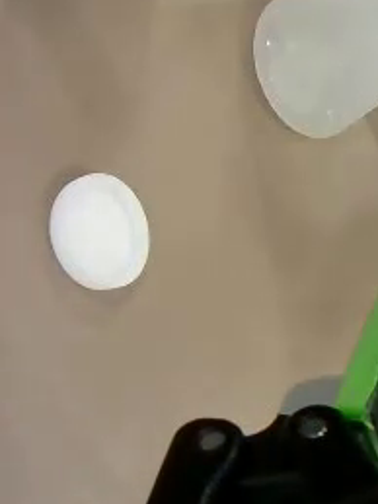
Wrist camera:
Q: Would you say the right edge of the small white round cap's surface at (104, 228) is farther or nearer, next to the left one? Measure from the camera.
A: farther
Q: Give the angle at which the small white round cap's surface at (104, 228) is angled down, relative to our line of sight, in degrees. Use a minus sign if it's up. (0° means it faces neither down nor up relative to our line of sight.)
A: -14
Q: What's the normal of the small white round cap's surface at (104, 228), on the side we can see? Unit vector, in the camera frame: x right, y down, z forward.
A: x=0.66, y=-0.19, z=-0.72
